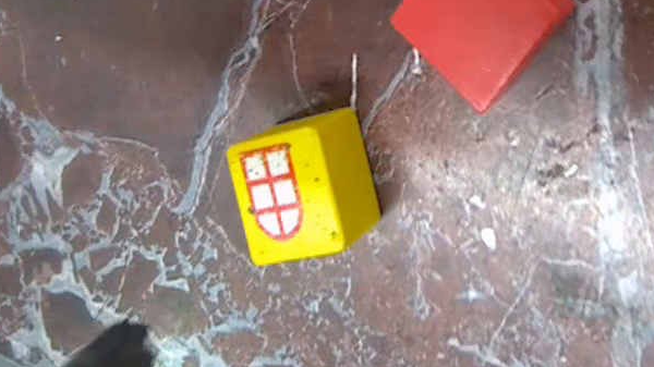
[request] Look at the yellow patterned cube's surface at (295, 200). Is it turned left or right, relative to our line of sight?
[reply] left
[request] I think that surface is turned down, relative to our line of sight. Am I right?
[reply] yes
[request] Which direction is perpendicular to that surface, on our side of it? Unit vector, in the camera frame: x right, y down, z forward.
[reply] (-0.52, 0.30, -0.80)
